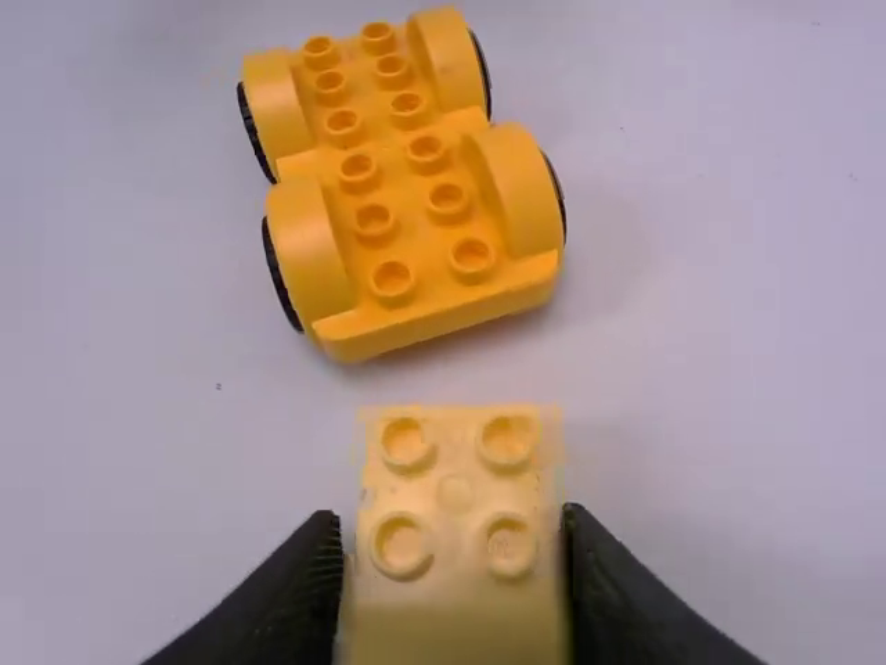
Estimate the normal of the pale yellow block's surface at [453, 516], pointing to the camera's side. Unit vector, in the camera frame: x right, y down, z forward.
x=-0.06, y=-0.42, z=-0.90
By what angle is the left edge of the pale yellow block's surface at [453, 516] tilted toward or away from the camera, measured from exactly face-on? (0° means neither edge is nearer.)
2° away
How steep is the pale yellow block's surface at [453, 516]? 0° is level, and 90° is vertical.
5°
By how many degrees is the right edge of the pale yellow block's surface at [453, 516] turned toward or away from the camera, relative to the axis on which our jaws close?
2° toward
